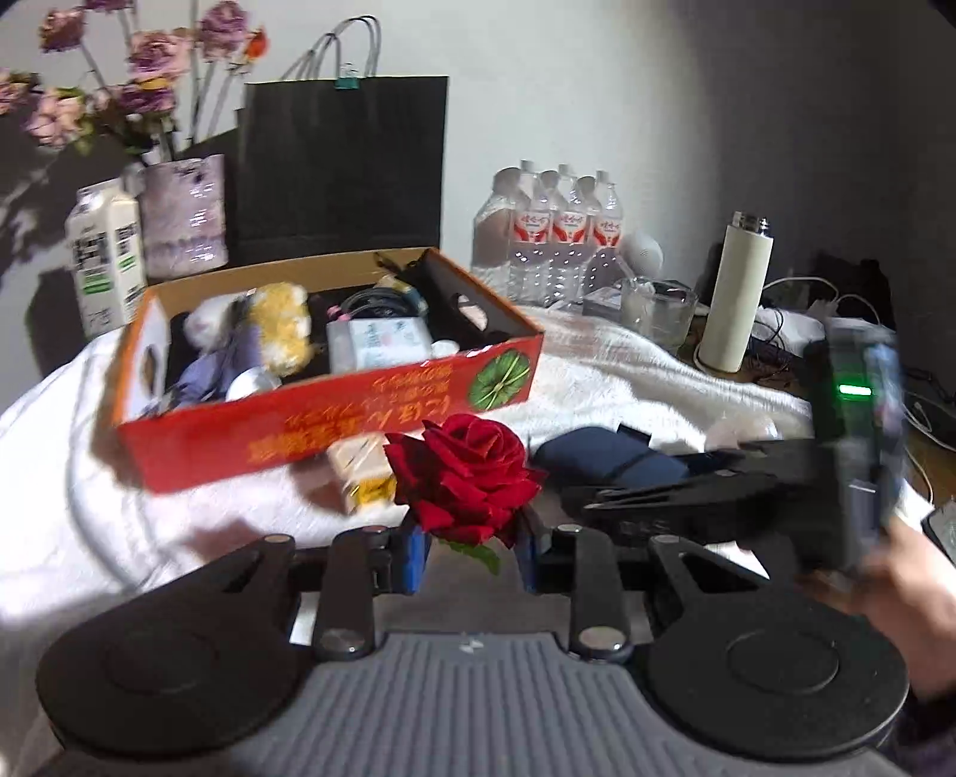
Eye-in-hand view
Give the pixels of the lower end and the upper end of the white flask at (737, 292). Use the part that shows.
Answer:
(716, 369) and (754, 215)
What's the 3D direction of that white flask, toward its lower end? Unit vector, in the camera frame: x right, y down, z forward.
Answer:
(-0.08, 0.88, 0.47)
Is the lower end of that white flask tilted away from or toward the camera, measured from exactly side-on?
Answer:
Away from the camera.
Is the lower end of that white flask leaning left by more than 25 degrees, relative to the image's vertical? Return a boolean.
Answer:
False
